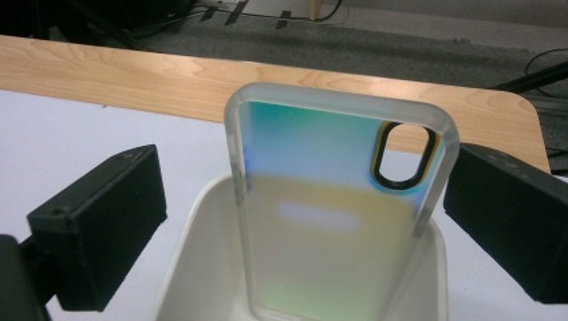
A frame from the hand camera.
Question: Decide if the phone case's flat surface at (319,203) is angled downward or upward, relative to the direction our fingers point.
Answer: down

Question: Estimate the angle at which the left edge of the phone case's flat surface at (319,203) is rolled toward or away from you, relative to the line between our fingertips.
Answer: 11° away

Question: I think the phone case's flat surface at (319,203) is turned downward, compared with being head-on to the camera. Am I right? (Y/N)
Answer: Y

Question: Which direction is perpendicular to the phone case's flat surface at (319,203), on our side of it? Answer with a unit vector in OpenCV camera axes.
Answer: (-0.19, 0.57, -0.80)

